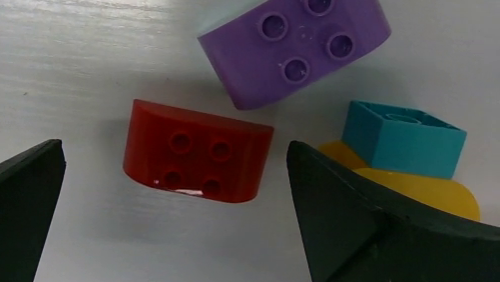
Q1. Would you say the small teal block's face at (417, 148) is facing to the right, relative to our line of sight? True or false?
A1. true

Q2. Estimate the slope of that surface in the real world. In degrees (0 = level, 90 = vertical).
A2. 2°

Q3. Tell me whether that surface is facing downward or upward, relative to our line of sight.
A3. downward

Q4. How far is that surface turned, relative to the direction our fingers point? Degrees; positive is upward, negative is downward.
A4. 38

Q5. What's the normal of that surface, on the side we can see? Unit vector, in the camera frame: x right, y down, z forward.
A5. (0.10, 0.30, -0.95)

